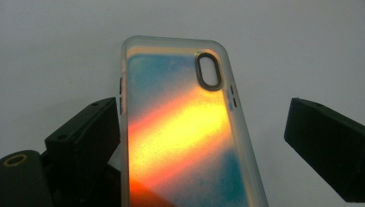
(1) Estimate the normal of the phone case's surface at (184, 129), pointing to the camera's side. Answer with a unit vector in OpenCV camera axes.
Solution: (0.20, -0.38, -0.90)
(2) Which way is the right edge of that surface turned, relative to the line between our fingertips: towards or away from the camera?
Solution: Away
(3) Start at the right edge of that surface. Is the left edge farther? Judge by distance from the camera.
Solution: Nope
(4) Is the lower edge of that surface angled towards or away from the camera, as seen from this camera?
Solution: Towards
